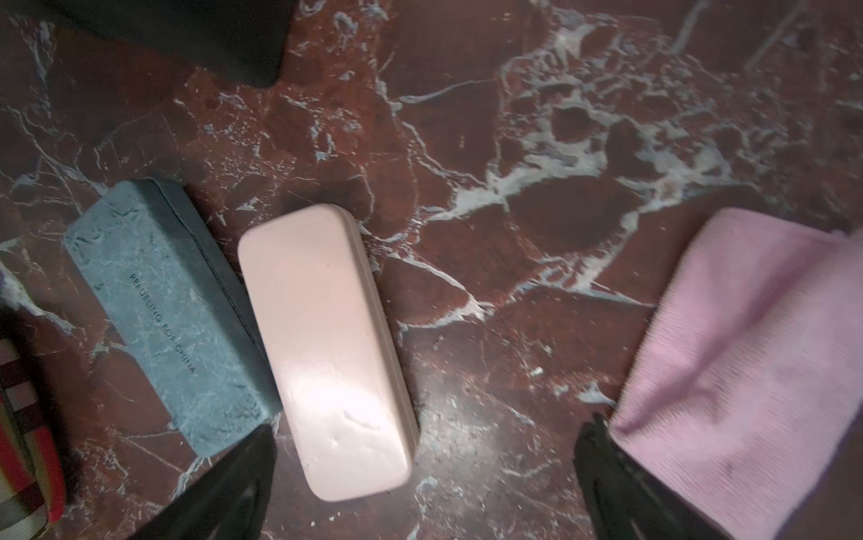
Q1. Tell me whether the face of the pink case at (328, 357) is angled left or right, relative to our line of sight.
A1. Left.

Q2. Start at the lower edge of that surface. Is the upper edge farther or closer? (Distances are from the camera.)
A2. Closer.

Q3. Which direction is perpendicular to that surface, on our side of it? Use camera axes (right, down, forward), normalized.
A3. (-0.08, 0.09, -0.99)

